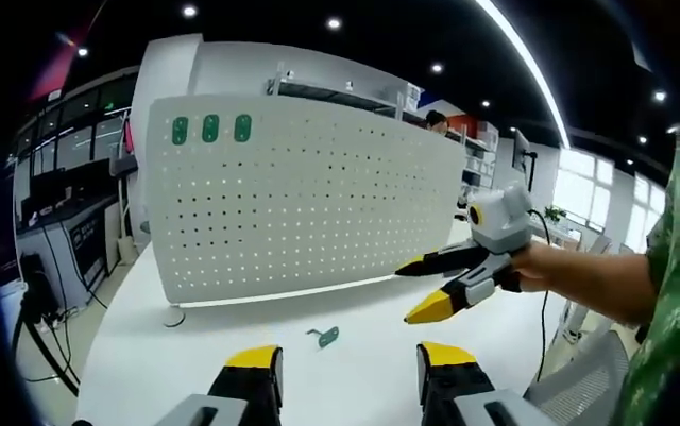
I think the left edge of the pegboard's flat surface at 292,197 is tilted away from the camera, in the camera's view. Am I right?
nope
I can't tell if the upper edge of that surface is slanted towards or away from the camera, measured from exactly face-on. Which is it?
towards
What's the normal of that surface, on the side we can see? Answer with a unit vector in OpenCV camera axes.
x=0.43, y=0.26, z=-0.86
